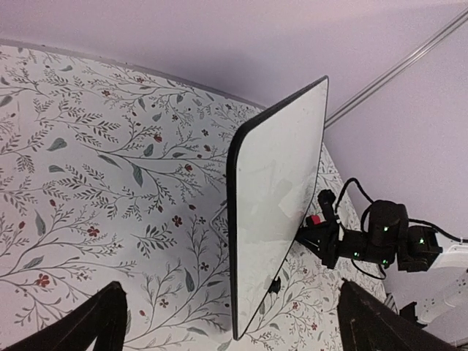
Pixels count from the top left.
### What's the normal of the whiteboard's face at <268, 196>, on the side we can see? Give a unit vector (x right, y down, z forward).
(0.88, 0.21, -0.42)

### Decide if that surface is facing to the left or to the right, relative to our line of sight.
Right.

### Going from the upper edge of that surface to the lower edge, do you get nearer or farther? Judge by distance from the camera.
Farther.

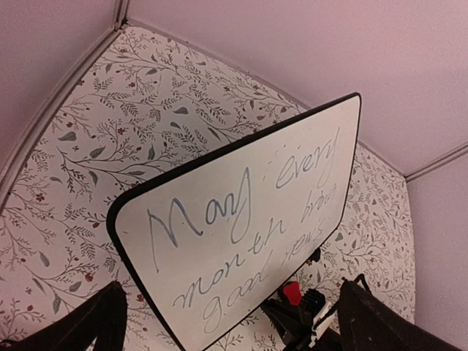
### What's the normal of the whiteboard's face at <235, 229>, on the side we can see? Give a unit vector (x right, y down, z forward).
(0.67, 0.32, -0.66)

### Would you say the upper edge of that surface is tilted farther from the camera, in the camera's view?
Nope.

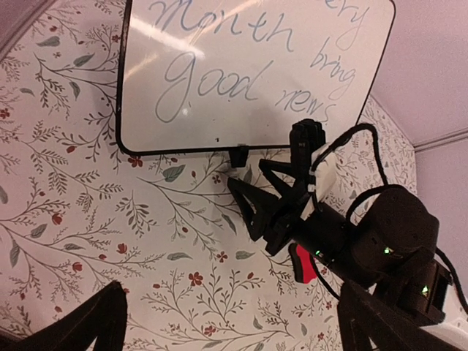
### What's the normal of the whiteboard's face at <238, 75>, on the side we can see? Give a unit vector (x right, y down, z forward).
(0.46, 0.57, -0.68)

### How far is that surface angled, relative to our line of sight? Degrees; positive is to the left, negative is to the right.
-30

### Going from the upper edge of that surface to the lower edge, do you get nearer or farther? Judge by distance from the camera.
Farther.

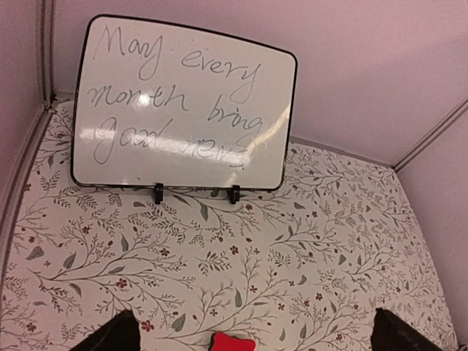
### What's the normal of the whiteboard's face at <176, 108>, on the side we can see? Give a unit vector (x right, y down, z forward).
(0.38, 0.17, -0.91)

